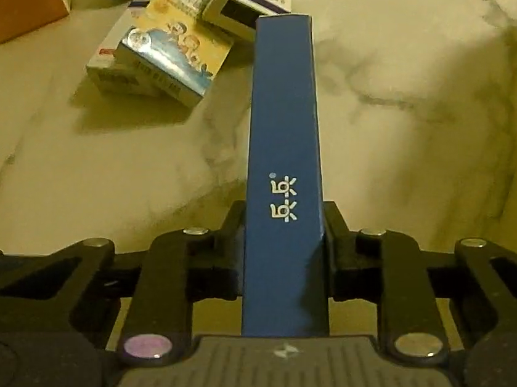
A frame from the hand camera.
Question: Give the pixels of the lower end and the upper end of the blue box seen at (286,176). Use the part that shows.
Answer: (284,337) and (287,15)

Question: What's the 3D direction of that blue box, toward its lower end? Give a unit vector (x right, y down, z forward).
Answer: (-0.04, 0.83, -0.55)

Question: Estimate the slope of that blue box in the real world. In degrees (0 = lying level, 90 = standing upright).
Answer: 4°

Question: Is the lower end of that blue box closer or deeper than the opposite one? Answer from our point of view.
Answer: closer

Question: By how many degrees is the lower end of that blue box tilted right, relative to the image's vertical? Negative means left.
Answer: 0

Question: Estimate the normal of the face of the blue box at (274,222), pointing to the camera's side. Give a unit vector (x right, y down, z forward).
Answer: (-0.06, -0.57, -0.82)

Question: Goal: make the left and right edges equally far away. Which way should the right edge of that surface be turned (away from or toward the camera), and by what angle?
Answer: turn it away from the camera by 2°

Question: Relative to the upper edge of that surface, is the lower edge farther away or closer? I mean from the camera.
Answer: closer

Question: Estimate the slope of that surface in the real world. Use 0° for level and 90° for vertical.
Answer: 9°

